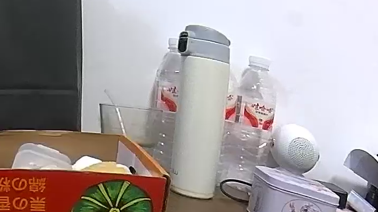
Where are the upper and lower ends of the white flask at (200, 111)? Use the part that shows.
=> (204, 26) and (190, 198)
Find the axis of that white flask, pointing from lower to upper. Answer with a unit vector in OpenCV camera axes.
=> x=0.12, y=-0.99, z=-0.02
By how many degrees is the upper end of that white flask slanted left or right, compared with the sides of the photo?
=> 5° right.
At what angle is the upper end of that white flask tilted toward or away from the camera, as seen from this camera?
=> 2° toward the camera.
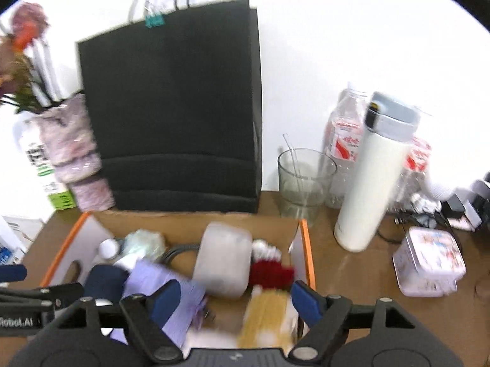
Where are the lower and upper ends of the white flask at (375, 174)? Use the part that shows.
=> (346, 249) and (394, 97)
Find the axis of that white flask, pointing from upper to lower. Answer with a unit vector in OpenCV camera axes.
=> x=0.04, y=0.81, z=0.59
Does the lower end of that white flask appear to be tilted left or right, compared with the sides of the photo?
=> Left.
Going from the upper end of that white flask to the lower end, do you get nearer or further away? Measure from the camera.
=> Further away.
